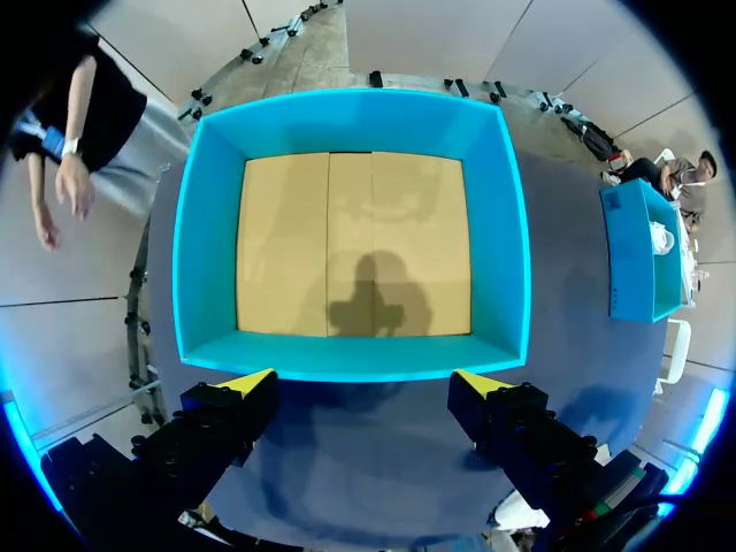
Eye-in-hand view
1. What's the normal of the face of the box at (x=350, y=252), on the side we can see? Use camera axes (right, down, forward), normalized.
[0.02, -0.02, -1.00]
